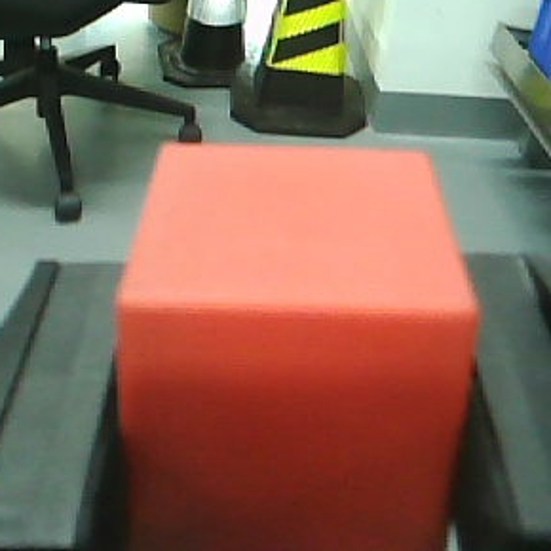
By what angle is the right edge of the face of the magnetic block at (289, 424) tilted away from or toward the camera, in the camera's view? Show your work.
Normal (right, down, forward): [0.02, 0.60, -0.80]
Result: 3° away from the camera.
